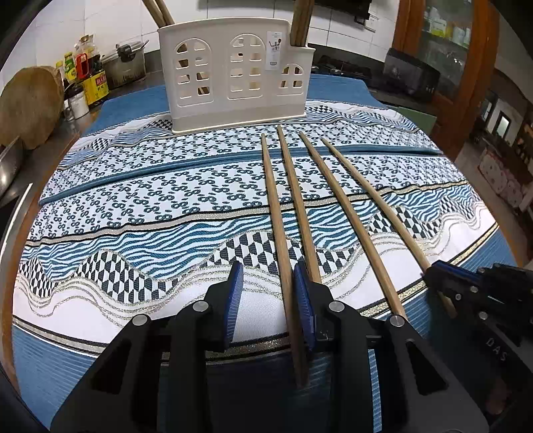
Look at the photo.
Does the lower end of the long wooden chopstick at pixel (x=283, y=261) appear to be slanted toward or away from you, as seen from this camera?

toward

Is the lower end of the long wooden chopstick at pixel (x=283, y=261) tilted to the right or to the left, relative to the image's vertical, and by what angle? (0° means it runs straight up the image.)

9° right

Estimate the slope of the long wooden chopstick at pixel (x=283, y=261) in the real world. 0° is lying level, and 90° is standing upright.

0°

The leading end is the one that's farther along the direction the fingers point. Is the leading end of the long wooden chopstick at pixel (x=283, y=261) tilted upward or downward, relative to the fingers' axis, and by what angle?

37° up

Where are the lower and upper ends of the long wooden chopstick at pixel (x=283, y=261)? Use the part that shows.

(x=302, y=386) and (x=262, y=133)

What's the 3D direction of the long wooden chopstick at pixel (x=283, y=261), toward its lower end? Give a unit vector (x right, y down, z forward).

(0.10, 0.79, -0.60)

